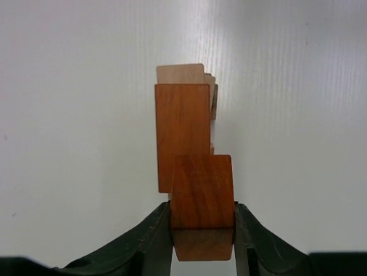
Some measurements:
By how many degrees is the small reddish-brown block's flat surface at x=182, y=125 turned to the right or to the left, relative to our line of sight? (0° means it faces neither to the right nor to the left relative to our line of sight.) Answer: Left by 4°.
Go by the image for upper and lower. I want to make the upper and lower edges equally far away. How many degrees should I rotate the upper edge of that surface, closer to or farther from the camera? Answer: Turn it farther from the camera by 2°.
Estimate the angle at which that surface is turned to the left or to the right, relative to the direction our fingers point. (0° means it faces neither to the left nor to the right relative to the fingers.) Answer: Right by 3°.
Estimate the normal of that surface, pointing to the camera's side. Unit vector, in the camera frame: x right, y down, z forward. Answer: x=-0.07, y=0.07, z=-1.00
